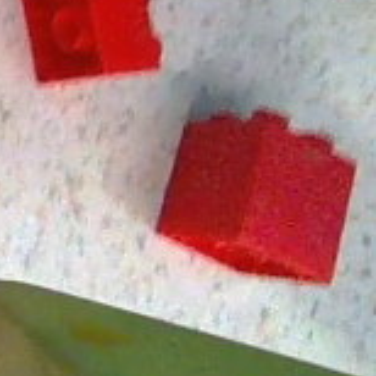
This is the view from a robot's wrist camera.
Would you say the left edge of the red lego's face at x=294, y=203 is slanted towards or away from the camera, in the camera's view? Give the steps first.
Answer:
Normal (right, down, forward): (0.63, -0.04, -0.77)
Result: Towards.
